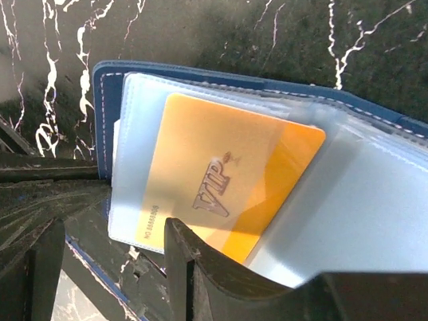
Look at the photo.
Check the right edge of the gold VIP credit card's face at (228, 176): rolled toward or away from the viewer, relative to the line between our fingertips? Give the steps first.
Normal (right, down, forward): [-0.05, 0.58, -0.81]
Line between the fingertips: [0.97, 0.00, 0.25]
Result: toward the viewer

